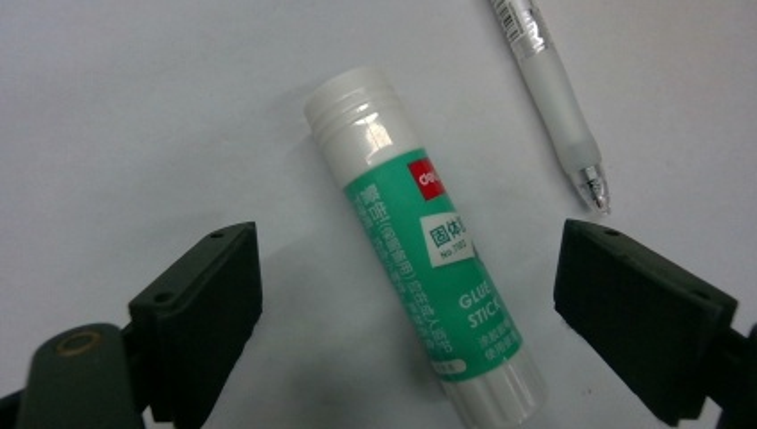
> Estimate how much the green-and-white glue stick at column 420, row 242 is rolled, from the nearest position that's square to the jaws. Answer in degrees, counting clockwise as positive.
-30
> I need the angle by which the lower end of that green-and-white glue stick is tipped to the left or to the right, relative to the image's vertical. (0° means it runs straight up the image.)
28° to the right.
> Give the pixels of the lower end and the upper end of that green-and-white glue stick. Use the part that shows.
column 518, row 424 and column 332, row 78
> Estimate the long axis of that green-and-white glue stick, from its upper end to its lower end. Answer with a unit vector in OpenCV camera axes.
[0.47, 0.88, -0.06]
